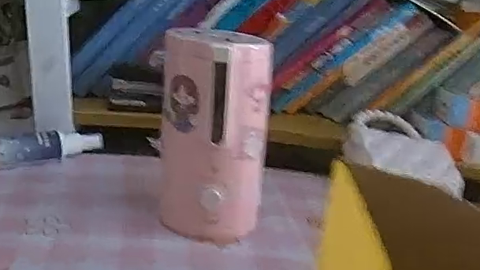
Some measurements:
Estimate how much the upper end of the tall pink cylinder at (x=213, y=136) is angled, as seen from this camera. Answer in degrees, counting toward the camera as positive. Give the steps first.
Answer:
Ends: upper (x=214, y=30); lower (x=208, y=242)
Axis, lower to upper (right, down, forward): x=0.07, y=-0.96, z=-0.27
Result: 17
